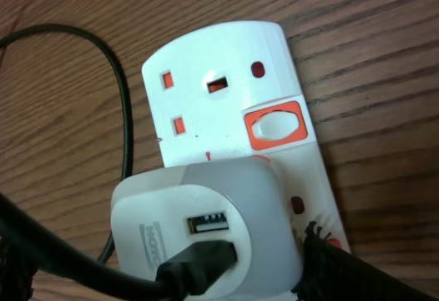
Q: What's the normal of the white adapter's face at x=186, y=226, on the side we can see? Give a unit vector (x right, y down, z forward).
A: (-0.33, 0.03, -0.94)
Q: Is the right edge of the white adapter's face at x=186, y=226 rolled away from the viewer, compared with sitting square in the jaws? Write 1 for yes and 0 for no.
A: 0
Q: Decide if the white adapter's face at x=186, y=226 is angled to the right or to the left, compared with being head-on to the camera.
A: Left
